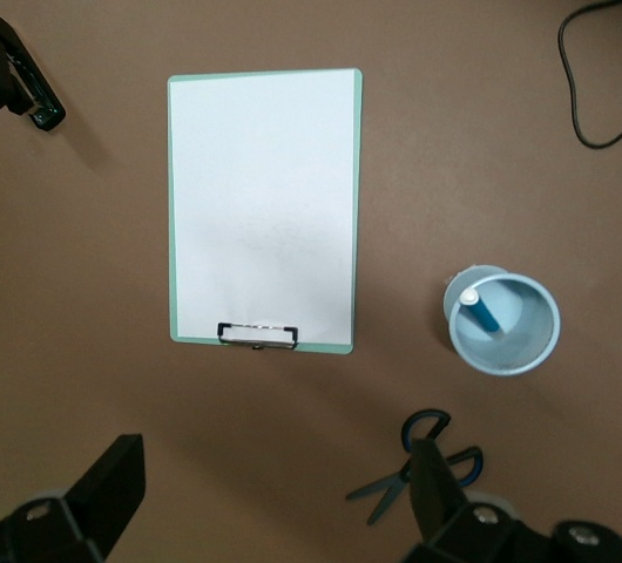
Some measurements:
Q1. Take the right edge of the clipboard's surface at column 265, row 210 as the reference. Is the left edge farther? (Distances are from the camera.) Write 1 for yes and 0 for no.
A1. 1

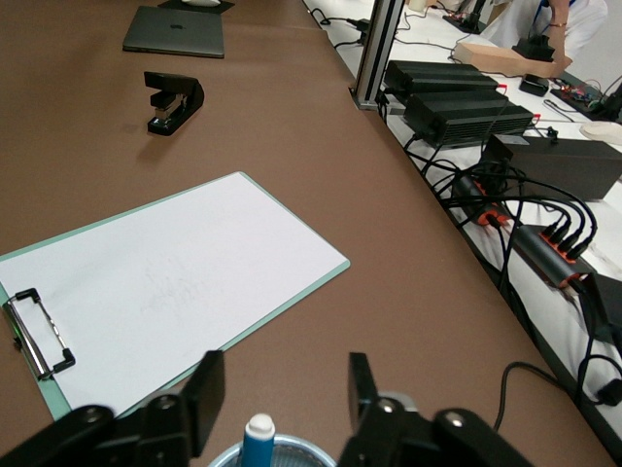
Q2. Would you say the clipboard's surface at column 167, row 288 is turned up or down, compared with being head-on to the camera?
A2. up

